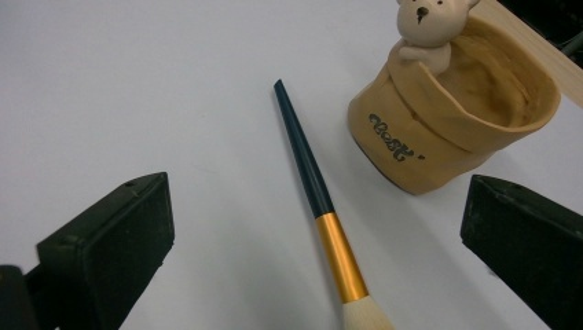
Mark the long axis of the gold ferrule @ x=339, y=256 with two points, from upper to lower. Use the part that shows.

x=324, y=215 and x=355, y=300

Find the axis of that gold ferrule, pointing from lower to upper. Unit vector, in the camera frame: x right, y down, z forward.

[-0.30, -0.87, 0.40]

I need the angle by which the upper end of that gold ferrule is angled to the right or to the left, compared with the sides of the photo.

to the left by 20°

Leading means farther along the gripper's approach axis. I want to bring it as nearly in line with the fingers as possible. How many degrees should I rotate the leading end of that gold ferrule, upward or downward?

turn it downward by 47°

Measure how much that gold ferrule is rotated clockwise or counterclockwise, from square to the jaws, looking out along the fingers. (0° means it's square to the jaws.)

counterclockwise by 23°

